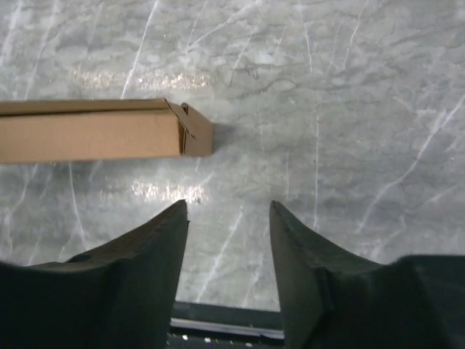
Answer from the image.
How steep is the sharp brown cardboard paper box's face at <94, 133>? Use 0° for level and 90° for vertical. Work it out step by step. Normal (right, down, forward): (-0.06, 0.20, -0.98)
Up: (-0.11, 0.17, -0.98)
Result: 4°
